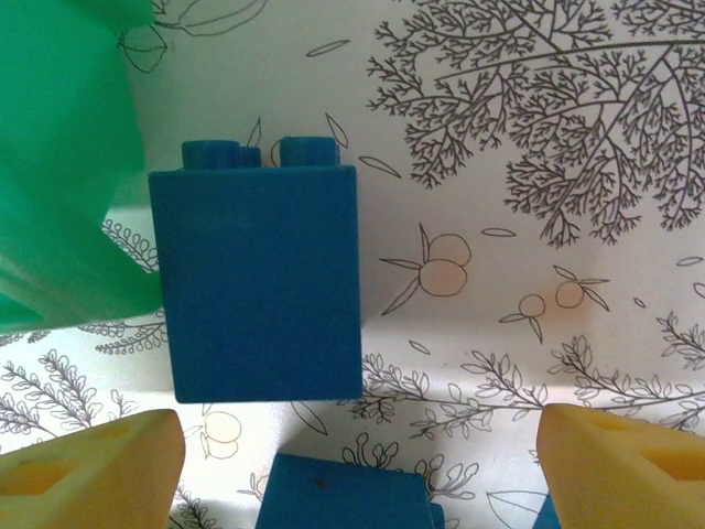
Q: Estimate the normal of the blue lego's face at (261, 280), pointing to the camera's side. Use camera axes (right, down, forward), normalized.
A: [0.00, 0.20, -0.98]
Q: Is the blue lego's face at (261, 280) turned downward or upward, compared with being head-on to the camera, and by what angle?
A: 14° downward
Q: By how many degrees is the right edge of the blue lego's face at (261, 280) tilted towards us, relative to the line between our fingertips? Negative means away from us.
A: 0
